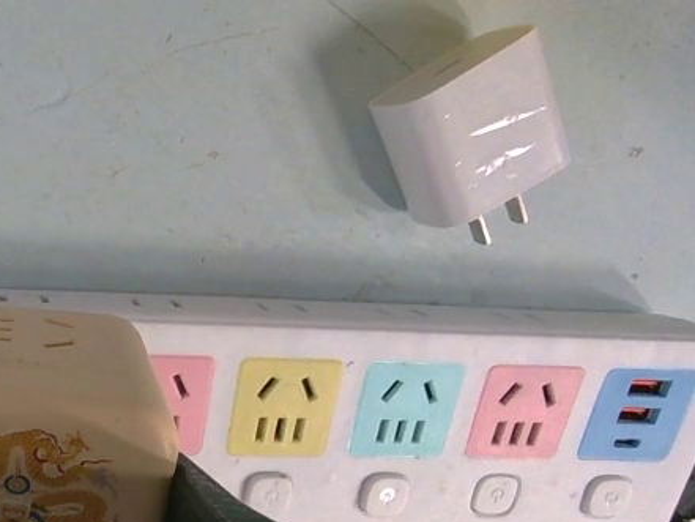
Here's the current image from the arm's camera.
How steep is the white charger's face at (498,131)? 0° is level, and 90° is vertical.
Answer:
1 degree.
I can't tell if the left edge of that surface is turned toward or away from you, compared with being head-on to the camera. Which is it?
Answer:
Toward.
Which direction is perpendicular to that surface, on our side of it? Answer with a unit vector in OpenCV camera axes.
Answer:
[0.47, 0.22, -0.85]
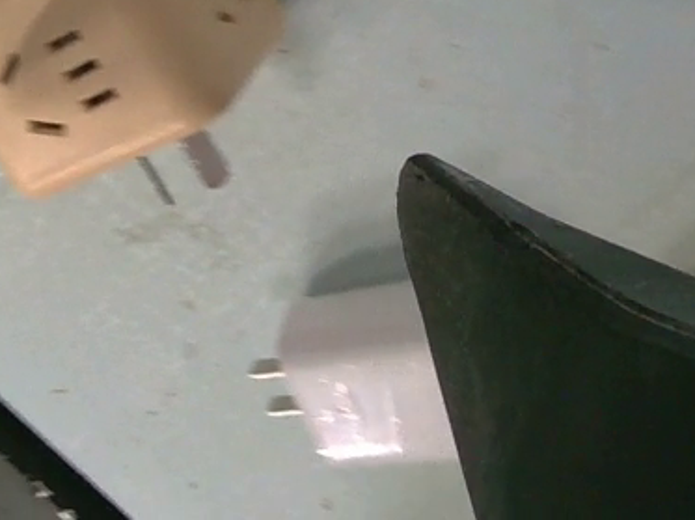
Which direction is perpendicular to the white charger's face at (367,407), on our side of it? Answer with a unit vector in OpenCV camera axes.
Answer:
[-0.18, 0.56, -0.81]
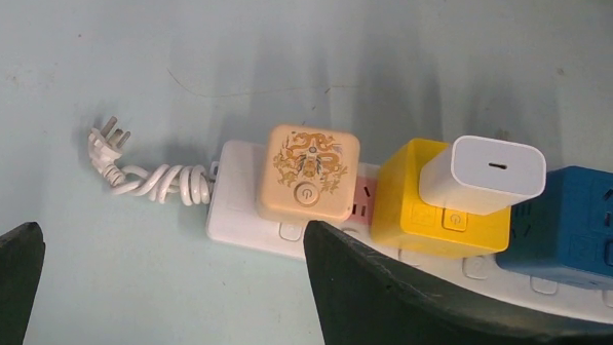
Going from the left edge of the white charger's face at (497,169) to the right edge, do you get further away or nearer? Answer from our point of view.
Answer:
Further away.
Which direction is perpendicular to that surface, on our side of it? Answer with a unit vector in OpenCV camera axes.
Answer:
[0.16, -0.26, -0.95]
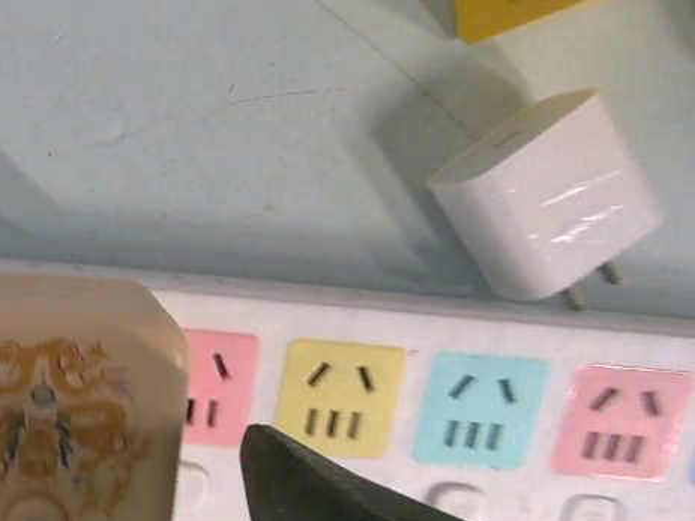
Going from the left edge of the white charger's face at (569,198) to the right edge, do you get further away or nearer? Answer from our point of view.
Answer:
Further away.
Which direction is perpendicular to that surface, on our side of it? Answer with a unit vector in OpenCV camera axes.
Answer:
[0.38, 0.11, -0.92]
